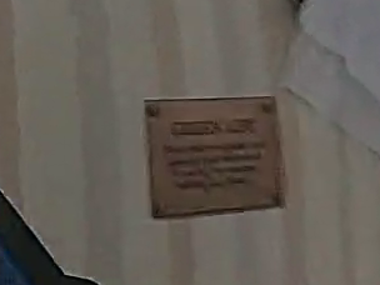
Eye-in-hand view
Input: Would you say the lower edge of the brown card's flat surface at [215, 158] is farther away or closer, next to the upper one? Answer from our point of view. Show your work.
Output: Normal (right, down, forward): x=0.52, y=-0.19, z=-0.83
Result: Closer.
